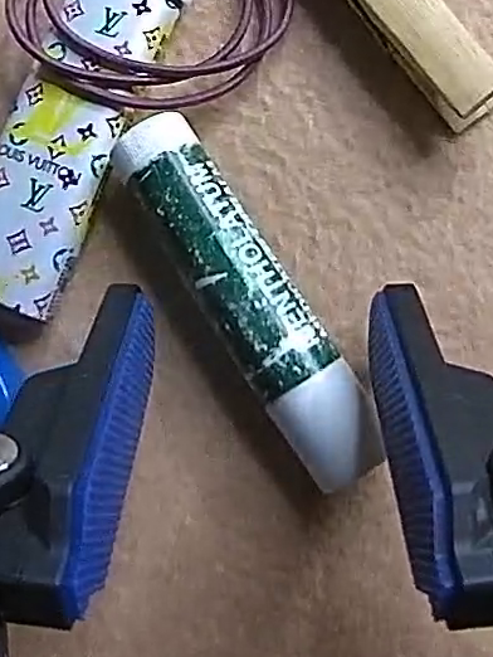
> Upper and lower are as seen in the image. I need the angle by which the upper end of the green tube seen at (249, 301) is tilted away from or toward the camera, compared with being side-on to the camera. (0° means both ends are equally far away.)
away from the camera by 6 deg
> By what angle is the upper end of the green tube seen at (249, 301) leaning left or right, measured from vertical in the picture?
left by 33 deg
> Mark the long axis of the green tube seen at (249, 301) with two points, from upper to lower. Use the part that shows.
(137, 121) and (366, 478)
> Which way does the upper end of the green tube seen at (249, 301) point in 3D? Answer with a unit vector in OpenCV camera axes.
(-0.53, -0.84, 0.08)
